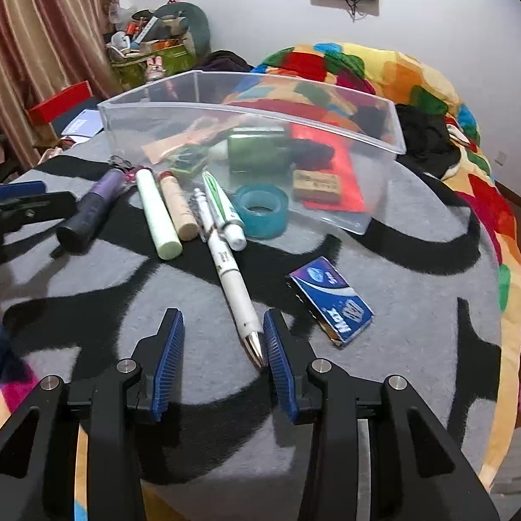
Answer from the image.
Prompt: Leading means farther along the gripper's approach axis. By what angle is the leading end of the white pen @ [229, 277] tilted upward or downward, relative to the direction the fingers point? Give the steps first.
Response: Ends: upper [194, 188]; lower [264, 366]
Axis, lower to upper (right, down, forward): x=-0.38, y=-0.76, z=0.54
Fingers: x=-0.15, y=-0.29, z=0.95
Result: 36 deg up

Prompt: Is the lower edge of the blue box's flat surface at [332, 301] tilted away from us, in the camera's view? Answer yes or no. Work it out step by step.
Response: Normal (right, down, forward): x=0.12, y=-0.60, z=-0.79
Result: No

